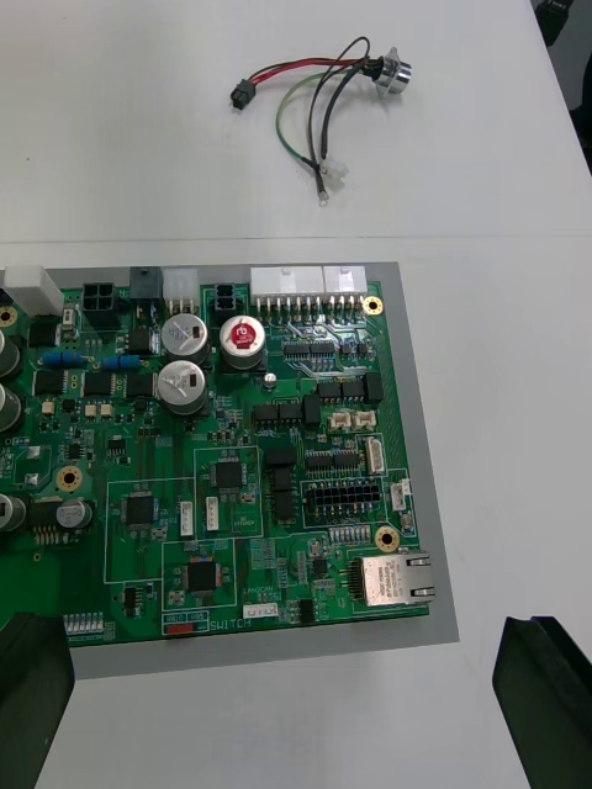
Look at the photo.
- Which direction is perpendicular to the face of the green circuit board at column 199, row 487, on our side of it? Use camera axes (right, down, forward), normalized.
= (0.09, -0.30, -0.95)
